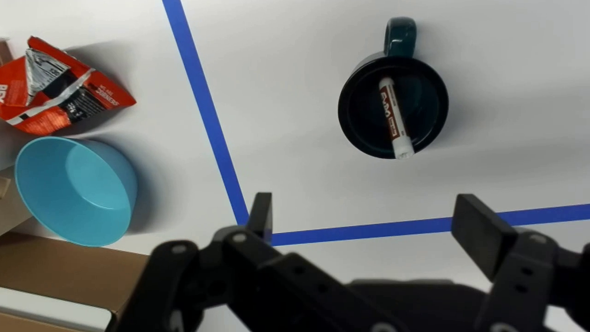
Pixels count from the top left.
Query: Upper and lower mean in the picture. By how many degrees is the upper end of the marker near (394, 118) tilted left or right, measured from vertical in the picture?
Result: left by 15°
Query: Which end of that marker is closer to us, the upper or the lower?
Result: lower
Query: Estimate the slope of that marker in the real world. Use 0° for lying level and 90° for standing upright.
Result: 46°
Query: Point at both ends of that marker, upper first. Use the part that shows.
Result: (383, 78) and (404, 157)
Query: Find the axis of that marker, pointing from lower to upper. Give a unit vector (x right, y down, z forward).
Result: x=-0.11, y=-0.91, z=0.40
